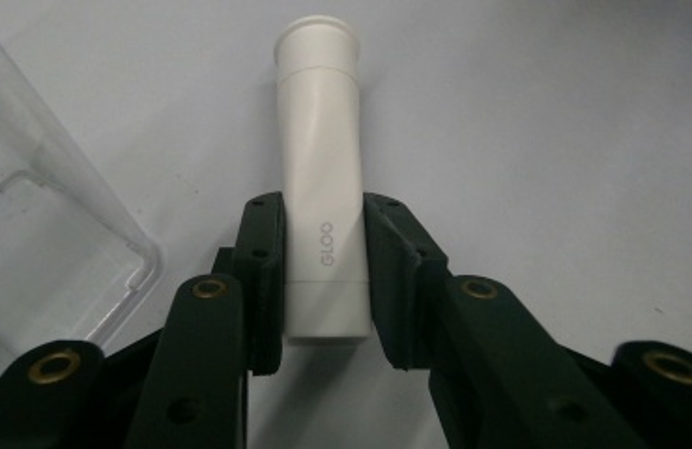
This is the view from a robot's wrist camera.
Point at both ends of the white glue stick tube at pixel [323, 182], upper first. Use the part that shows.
[315, 17] and [329, 336]
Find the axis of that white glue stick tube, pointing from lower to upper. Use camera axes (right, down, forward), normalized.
x=-0.06, y=-0.94, z=0.35
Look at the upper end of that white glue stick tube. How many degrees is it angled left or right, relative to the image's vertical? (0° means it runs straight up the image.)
left by 3 deg
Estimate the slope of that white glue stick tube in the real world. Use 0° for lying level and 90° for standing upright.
5 deg
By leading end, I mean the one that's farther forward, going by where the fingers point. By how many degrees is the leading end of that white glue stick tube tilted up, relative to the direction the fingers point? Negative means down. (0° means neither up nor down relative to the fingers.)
52
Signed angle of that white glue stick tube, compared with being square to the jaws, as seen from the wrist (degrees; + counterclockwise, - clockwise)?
1
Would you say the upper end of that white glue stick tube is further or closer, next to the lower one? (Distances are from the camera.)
further
